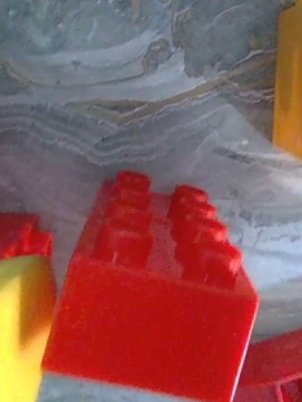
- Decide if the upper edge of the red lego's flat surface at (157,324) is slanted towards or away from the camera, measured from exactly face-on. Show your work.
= Normal (right, down, forward): x=0.00, y=0.22, z=-0.98
Result: Towards the camera.
